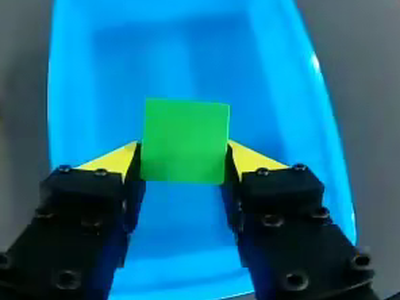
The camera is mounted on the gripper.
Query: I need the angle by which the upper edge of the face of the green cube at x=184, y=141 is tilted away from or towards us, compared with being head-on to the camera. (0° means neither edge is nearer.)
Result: Towards us by 7 deg.
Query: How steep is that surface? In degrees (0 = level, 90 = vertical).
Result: 14 deg.
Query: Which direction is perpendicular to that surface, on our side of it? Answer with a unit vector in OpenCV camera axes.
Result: x=0.04, y=0.16, z=-0.99
